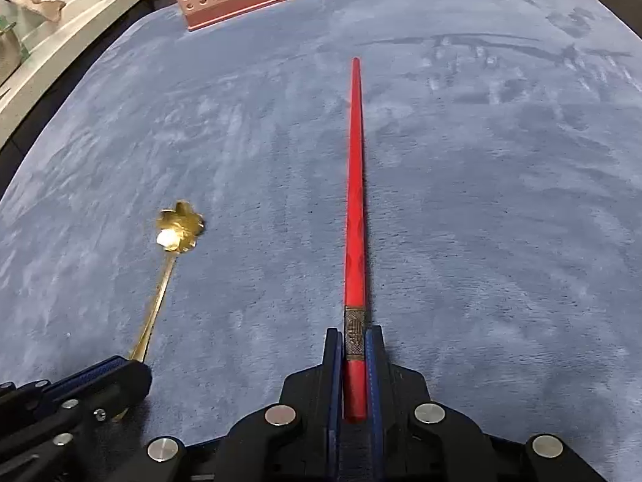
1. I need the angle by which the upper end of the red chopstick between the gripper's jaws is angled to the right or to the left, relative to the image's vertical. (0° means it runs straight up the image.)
0°
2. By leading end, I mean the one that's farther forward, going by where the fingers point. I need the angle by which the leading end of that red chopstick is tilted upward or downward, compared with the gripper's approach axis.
up by 38°
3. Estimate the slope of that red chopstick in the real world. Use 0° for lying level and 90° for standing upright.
5°
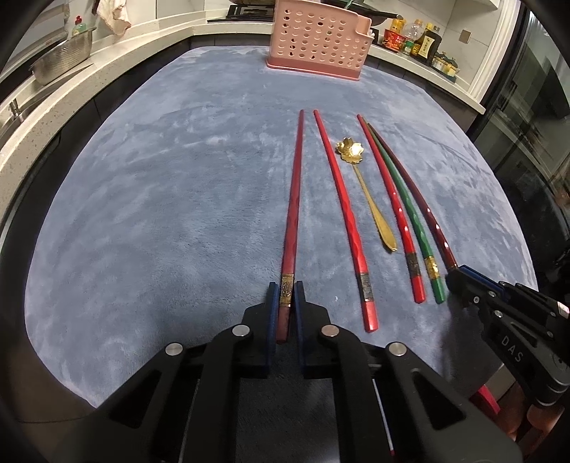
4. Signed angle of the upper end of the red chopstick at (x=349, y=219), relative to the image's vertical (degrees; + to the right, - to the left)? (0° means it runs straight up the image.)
-15
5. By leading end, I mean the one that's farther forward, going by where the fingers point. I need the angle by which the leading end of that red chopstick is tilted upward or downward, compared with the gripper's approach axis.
up by 45°
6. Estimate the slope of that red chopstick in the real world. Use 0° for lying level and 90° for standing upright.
0°
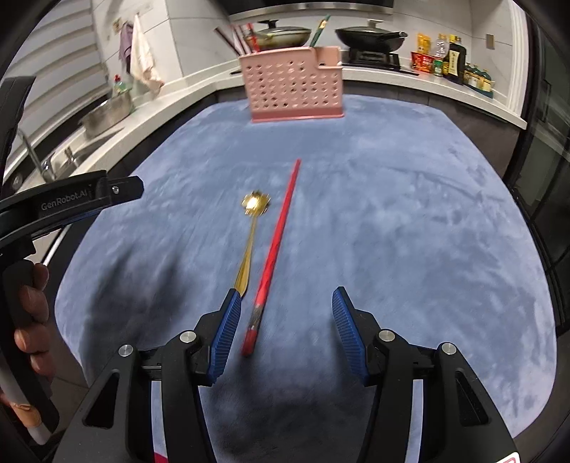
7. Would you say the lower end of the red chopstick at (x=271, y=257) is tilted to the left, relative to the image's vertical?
yes
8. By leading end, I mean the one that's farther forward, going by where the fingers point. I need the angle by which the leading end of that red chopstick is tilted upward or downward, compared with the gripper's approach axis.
up by 38°
